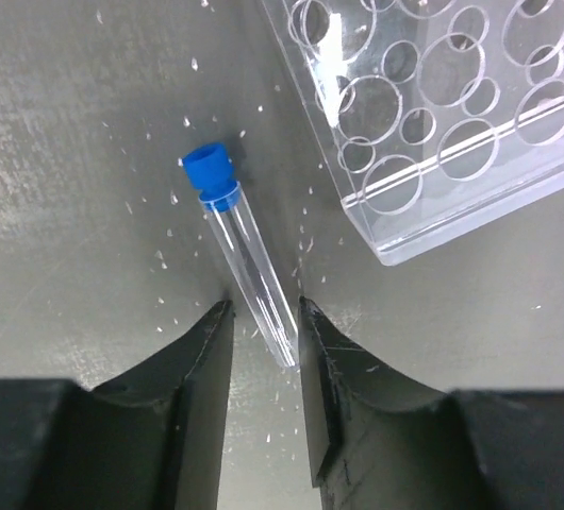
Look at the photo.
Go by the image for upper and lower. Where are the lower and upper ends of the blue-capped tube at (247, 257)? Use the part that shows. (296, 365) and (198, 148)
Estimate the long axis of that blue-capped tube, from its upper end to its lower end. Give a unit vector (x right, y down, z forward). (0.29, 0.76, 0.58)
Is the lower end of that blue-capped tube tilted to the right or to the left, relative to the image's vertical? right
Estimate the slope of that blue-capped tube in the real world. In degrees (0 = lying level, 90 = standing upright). 5°
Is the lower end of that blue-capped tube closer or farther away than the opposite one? farther away
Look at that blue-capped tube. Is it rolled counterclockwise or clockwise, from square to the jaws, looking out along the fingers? CCW
